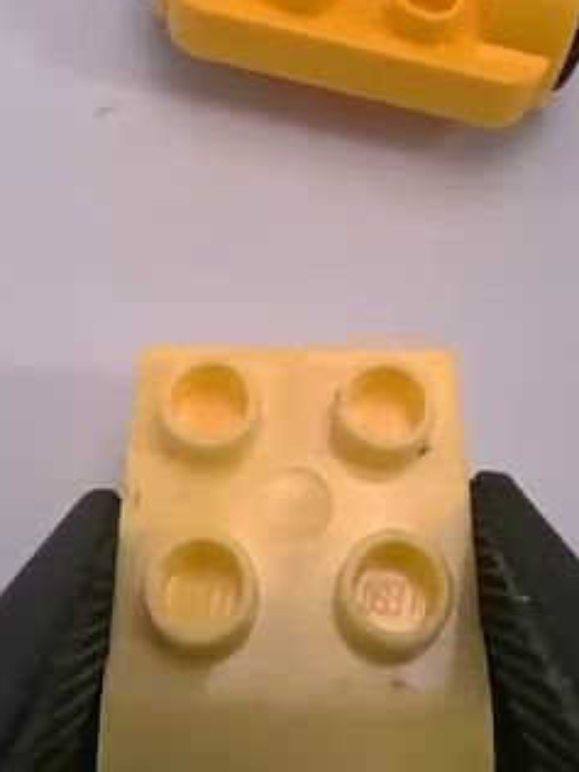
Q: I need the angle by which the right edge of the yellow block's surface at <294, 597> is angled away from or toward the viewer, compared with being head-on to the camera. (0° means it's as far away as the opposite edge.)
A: away from the viewer by 2°
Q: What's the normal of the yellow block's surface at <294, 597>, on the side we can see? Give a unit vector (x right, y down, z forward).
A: x=0.02, y=-0.33, z=-0.94
